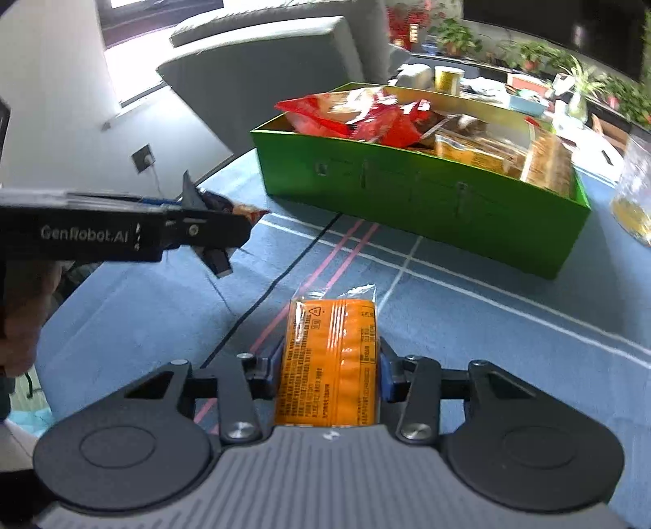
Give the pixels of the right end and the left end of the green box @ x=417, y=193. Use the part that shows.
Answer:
x=578, y=253 and x=247, y=155
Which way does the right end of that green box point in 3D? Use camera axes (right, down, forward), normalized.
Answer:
x=0.87, y=0.32, z=-0.38
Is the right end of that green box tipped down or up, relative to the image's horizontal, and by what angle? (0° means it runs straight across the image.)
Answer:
16 degrees down.
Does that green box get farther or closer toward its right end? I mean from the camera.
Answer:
Closer.
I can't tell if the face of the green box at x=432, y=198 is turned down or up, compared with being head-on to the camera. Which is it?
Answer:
Down.
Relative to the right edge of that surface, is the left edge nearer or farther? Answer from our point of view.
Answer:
Farther.
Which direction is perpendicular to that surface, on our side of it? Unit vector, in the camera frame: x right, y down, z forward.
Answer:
x=-0.50, y=0.64, z=-0.59
